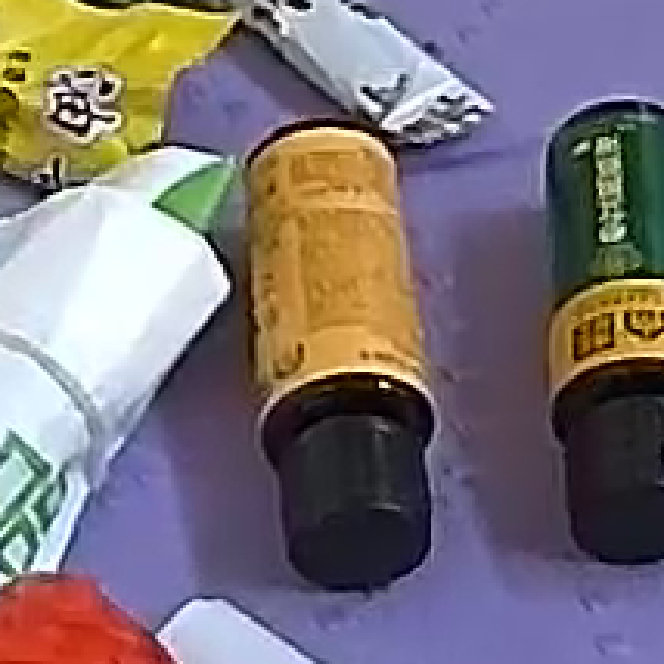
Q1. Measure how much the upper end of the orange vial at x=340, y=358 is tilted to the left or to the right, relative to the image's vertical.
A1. to the left by 6°

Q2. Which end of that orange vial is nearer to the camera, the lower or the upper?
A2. the lower end

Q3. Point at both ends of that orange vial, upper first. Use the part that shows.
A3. x=316, y=124 and x=361, y=592

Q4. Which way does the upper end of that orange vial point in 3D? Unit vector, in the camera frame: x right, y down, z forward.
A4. (-0.09, -0.82, 0.57)

